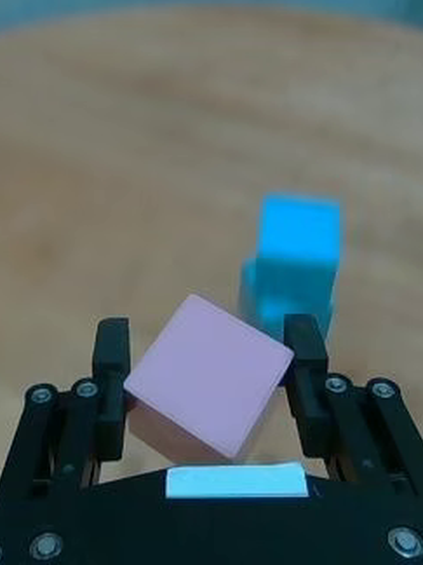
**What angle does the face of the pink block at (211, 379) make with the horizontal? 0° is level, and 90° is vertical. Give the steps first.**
Normal (right, down, forward): x=0.05, y=-0.51, z=-0.86
Up: x=0.03, y=-0.62, z=-0.78
Result: 7 degrees

